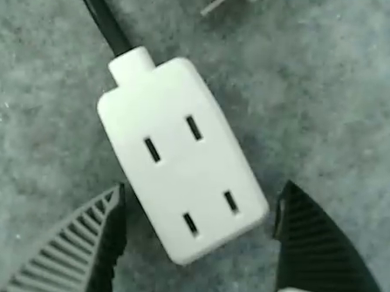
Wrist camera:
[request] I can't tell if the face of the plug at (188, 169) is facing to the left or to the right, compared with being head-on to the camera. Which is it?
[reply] Right.
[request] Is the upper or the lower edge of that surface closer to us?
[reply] Upper.
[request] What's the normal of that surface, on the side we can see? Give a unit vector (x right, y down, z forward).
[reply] x=0.16, y=0.12, z=-0.98
